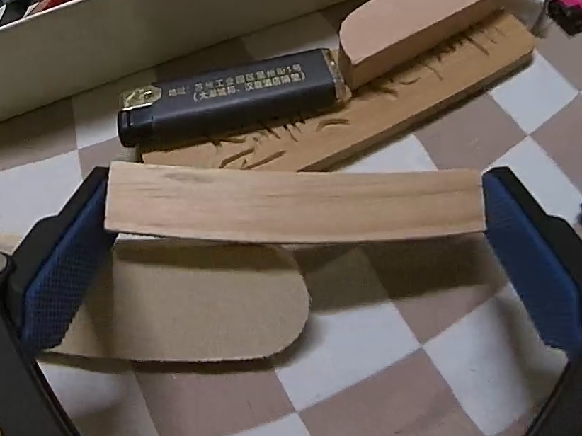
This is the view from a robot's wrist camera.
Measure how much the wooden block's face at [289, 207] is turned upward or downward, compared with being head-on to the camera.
upward by 10 deg
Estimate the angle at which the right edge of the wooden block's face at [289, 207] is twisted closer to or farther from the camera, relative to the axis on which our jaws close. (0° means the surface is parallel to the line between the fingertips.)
farther from the camera by 3 deg
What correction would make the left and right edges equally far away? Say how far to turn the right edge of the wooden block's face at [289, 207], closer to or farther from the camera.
turn it closer to the camera by 3 deg
